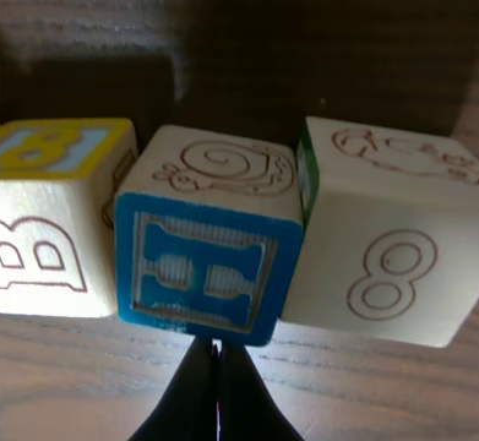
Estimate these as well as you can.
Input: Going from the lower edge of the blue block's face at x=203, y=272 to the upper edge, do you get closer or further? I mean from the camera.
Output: Closer
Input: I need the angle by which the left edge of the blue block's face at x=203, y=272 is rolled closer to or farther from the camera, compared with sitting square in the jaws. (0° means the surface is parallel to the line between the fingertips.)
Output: 7° farther from the camera
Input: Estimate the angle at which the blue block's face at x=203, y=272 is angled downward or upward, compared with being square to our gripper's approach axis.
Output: 7° downward
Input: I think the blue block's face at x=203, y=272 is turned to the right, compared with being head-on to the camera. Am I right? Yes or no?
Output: No
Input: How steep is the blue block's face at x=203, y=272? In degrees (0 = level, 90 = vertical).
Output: 1°
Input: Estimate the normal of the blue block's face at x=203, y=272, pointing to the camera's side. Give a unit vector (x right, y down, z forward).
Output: (-0.07, 0.53, -0.85)
